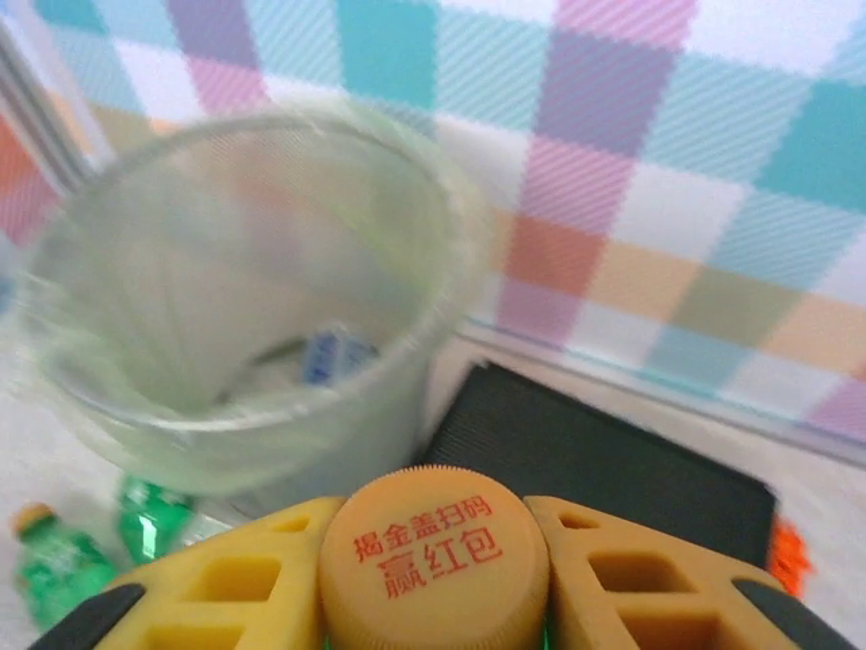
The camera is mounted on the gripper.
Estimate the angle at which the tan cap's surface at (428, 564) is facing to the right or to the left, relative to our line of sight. left by 3°
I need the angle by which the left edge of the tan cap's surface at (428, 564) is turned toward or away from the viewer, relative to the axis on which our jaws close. away by 2°
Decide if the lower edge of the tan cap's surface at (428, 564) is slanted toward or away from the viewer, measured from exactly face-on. toward
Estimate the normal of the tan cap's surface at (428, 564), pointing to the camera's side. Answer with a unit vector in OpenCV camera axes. (-0.04, -0.83, -0.56)
